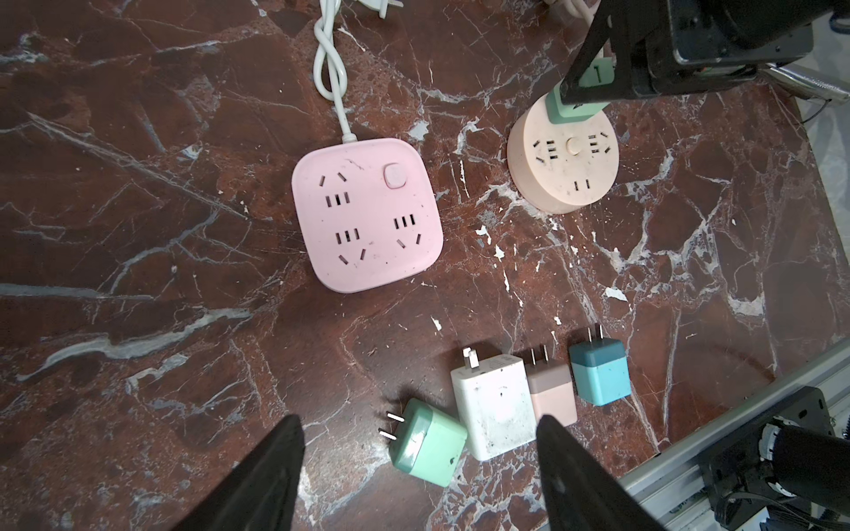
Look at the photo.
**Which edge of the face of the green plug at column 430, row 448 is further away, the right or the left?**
the right edge

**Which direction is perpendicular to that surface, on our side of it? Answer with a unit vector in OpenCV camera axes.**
x=0.30, y=-0.09, z=-0.95

